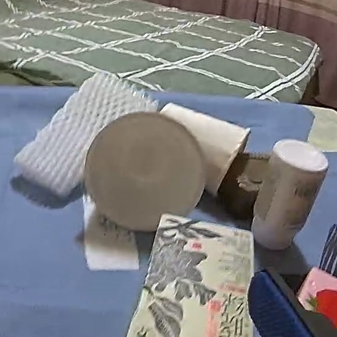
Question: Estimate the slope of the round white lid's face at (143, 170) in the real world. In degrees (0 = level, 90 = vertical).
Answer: 66°.

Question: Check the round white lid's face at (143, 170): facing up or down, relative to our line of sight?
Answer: Down.

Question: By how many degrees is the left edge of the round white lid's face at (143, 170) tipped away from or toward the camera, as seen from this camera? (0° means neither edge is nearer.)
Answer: 1° toward.

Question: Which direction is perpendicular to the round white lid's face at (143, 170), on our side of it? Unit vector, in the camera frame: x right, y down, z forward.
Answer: x=0.08, y=0.18, z=-0.98

